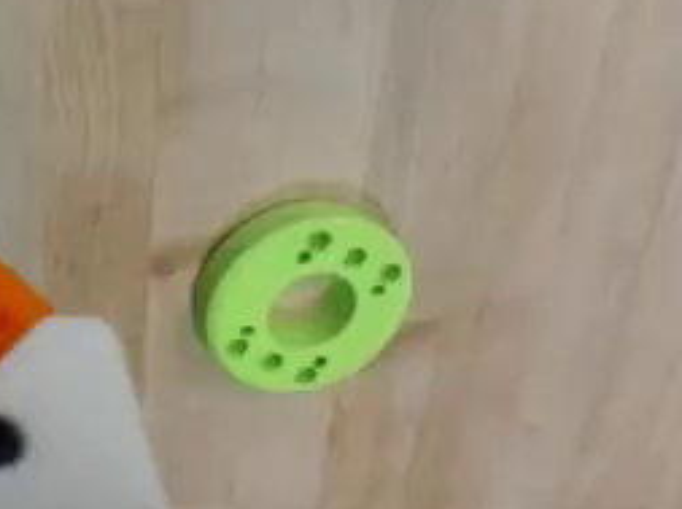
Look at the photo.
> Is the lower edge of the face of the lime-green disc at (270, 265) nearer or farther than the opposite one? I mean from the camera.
farther
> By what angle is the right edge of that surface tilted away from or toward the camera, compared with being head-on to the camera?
29 deg away
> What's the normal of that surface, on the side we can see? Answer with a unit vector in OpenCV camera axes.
x=0.47, y=0.48, z=-0.74
